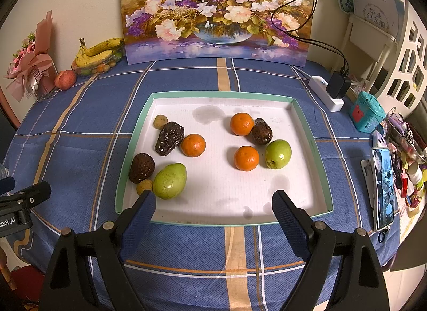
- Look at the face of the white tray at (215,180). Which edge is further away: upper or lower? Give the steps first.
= Normal (right, down, forward): (0.02, -0.52, -0.86)
Result: upper
